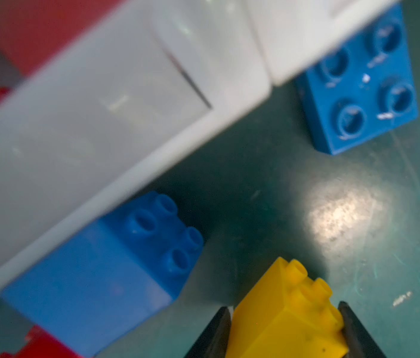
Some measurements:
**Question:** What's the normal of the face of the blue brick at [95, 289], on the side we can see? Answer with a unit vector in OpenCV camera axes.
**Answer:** [-0.20, 0.27, -0.94]

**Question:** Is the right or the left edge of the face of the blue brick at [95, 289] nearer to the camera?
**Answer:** Right.

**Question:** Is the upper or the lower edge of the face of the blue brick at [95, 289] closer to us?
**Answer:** Upper.

